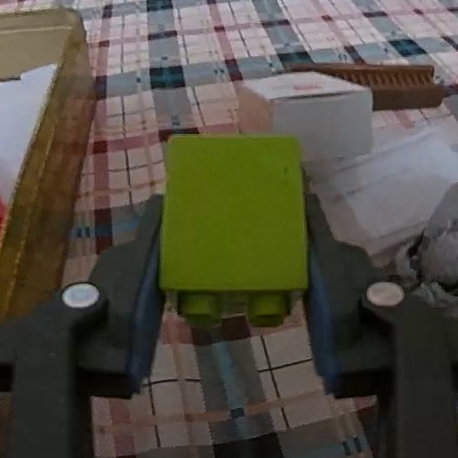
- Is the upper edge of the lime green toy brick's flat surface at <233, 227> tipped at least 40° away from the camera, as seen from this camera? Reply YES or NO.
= NO
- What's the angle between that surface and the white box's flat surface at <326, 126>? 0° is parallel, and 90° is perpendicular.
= 43°
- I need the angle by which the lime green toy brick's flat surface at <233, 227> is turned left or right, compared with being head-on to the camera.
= 1° left
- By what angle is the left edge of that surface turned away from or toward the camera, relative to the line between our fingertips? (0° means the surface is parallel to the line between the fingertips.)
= 2° away from the camera
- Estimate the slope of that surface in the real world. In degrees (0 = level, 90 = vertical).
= 21°
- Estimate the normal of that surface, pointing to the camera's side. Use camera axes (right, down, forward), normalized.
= [-0.03, -0.27, -0.96]
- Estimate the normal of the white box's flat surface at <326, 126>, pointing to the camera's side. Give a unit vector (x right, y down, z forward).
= [0.14, 0.43, -0.89]
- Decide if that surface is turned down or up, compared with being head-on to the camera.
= down
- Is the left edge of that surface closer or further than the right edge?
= closer
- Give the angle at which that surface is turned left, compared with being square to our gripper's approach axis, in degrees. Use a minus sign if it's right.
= -8
